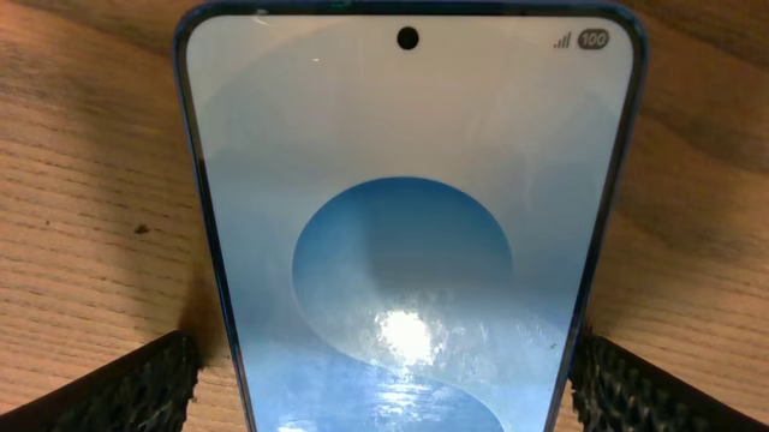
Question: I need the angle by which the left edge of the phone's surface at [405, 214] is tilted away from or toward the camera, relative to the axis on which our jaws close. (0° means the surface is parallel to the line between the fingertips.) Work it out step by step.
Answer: Normal (right, down, forward): [-0.04, 0.36, -0.93]
Line between the fingertips: [1.00, 0.01, -0.01]
Result: 2 degrees away

